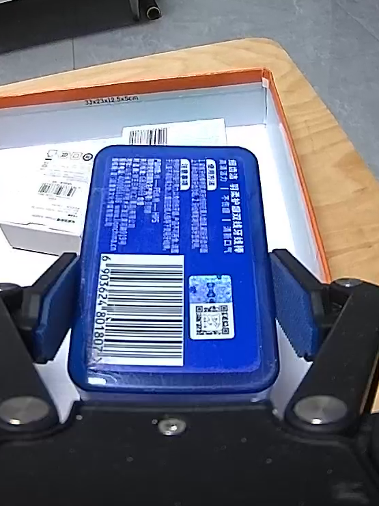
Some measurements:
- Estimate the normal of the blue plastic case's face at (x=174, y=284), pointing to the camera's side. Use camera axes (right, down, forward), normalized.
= x=0.01, y=-0.55, z=-0.84
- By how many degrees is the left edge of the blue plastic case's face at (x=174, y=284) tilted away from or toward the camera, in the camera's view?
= Away by 1°
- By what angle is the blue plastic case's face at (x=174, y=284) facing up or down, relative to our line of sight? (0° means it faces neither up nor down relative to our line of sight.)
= Up by 30°
